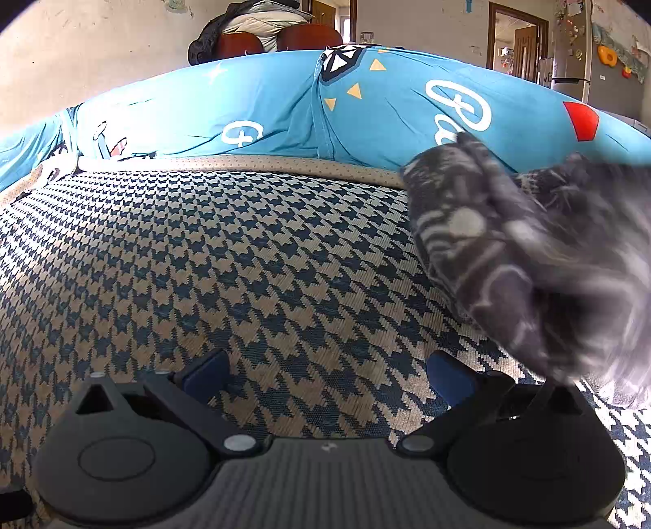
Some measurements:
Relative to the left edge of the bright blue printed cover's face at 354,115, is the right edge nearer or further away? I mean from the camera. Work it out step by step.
Normal (right, down, forward): (-0.32, 0.22, -0.92)
Result: nearer

